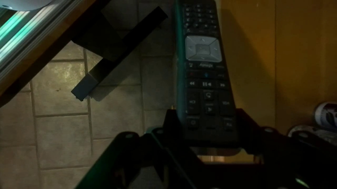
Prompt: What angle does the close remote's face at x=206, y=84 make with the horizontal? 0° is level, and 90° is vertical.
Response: 34 degrees.

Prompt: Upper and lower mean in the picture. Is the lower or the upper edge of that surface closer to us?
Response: Lower.

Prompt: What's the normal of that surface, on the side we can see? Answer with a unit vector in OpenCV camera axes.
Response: [0.07, -0.52, -0.85]

